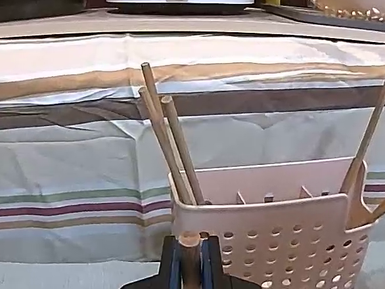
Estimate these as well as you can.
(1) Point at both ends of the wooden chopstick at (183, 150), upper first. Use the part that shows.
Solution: (164, 95) and (201, 204)
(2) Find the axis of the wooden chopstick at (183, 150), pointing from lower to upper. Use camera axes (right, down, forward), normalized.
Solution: x=-0.24, y=-0.77, z=-0.58
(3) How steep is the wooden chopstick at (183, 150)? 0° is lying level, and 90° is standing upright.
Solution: 69°
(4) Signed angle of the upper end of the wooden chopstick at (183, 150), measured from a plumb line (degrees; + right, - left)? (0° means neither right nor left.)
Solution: -16
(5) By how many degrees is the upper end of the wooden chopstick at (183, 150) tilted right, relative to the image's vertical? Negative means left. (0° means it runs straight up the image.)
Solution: -19
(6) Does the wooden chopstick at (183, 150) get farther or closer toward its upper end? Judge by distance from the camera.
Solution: Closer
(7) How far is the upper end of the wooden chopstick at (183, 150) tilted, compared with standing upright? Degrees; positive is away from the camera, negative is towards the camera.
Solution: -14
